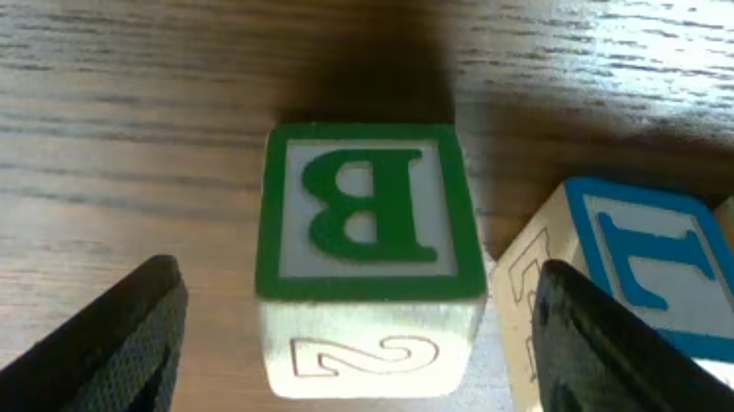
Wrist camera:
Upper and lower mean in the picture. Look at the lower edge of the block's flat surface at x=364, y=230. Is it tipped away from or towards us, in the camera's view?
towards us

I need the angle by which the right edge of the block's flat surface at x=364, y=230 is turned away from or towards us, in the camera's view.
3 degrees away from us

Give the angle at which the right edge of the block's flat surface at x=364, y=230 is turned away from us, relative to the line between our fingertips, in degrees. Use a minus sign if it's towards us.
2

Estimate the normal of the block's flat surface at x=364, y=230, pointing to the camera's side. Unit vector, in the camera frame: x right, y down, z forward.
(0.04, -0.53, -0.85)

